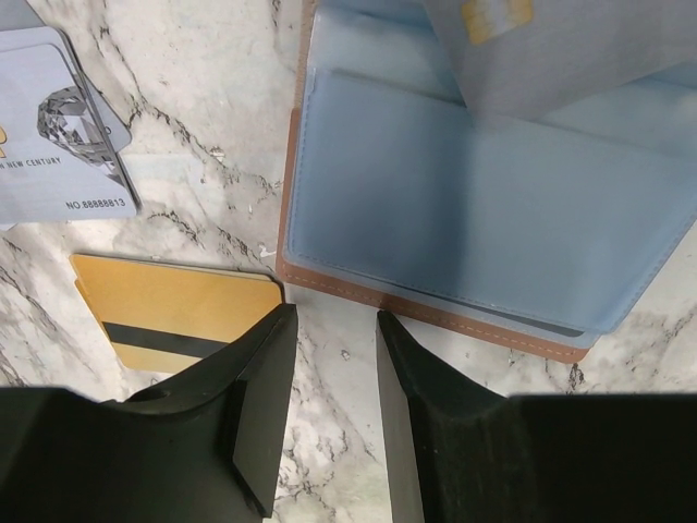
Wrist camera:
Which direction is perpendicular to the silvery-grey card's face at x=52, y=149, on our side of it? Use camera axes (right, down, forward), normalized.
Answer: x=-0.23, y=0.55, z=-0.80
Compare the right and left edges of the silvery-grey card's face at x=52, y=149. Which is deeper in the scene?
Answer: The left edge
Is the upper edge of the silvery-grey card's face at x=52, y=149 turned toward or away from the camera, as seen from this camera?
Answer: Toward
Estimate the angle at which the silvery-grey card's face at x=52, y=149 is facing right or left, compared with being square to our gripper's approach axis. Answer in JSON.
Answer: {"direction": "left", "degrees": 14}
